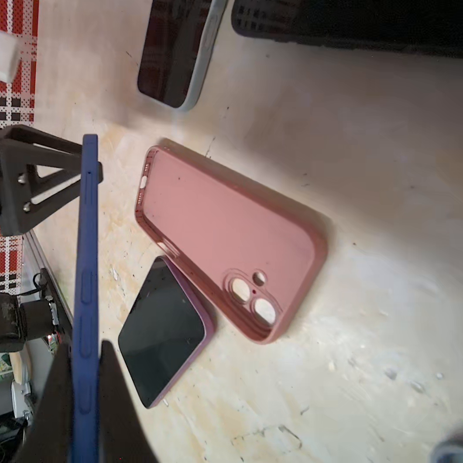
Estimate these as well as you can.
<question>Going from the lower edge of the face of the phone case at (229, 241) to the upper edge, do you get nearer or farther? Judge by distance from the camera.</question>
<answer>nearer</answer>
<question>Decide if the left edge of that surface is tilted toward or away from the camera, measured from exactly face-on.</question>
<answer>away from the camera</answer>
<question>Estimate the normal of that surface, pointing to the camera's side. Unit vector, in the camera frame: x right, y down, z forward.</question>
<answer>[-0.66, 0.12, -0.74]</answer>
